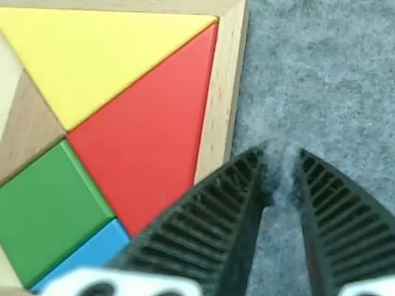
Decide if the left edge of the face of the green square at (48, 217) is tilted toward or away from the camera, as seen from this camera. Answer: Away from the camera.
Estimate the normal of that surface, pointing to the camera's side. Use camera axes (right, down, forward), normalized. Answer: (-0.29, -0.16, -0.94)
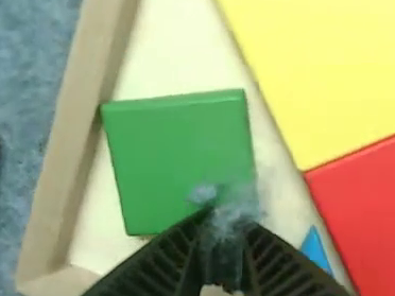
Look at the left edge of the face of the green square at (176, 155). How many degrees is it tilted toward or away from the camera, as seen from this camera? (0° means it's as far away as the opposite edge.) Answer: Away from the camera by 14 degrees.
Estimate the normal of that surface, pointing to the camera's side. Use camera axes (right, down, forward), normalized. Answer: (-0.19, 0.25, -0.95)
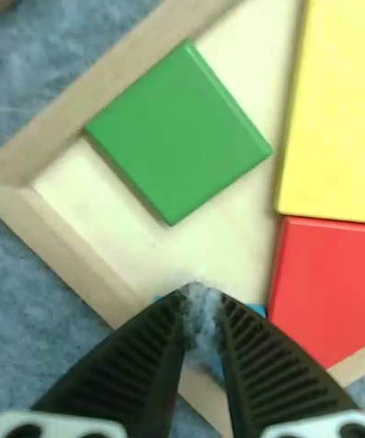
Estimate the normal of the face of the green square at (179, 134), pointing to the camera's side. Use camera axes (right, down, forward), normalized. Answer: (-0.14, 0.32, -0.94)
